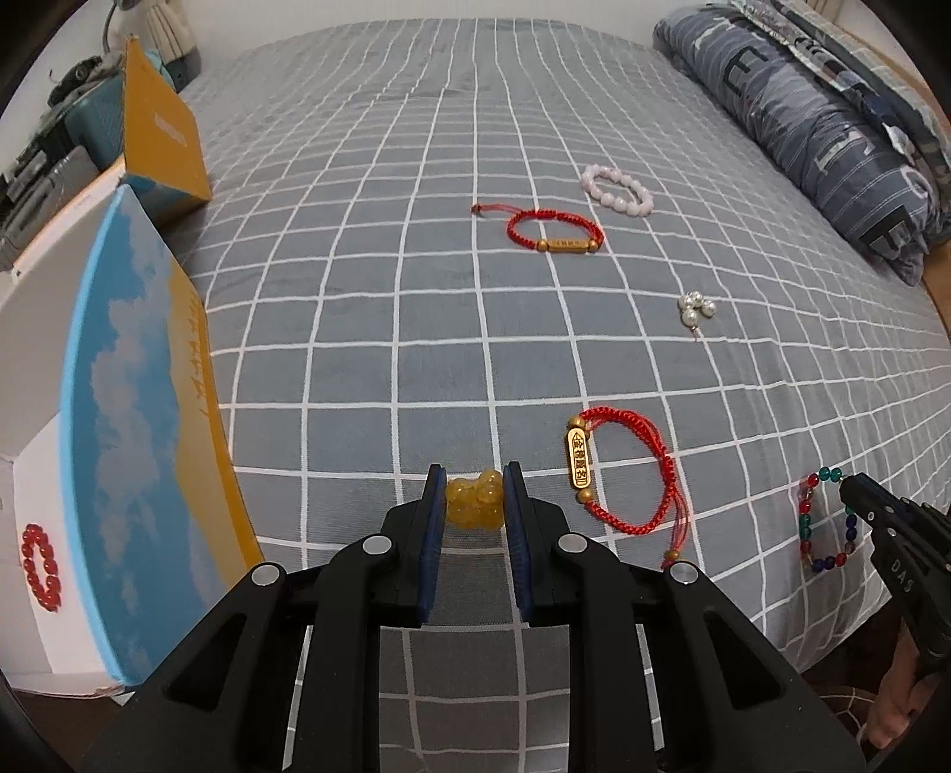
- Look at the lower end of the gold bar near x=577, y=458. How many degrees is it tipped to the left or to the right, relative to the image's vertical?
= Right by 6 degrees.
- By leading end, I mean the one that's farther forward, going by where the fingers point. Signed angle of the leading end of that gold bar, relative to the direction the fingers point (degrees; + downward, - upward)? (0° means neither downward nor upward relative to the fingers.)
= -54
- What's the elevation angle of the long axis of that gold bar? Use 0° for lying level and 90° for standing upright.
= 6 degrees.
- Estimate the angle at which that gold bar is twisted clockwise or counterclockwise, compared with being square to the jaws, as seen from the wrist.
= CCW by 3 degrees.
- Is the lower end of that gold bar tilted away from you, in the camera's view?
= No.
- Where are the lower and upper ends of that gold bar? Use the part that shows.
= x=580, y=489 and x=574, y=427
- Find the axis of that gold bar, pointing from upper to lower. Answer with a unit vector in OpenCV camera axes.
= x=0.05, y=0.93, z=-0.37
